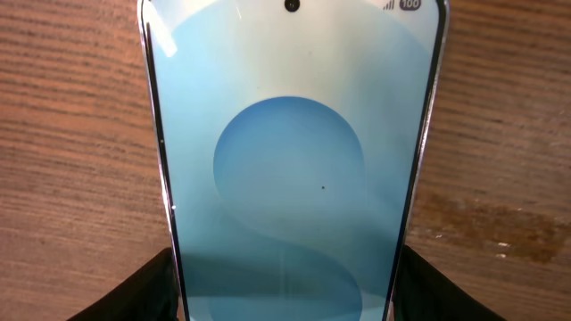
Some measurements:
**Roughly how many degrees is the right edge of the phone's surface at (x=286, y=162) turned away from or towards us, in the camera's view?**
0 degrees

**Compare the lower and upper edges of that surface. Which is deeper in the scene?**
The lower edge

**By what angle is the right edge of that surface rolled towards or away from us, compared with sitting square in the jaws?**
0 degrees

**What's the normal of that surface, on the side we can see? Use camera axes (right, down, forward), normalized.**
x=0.00, y=0.32, z=-0.95

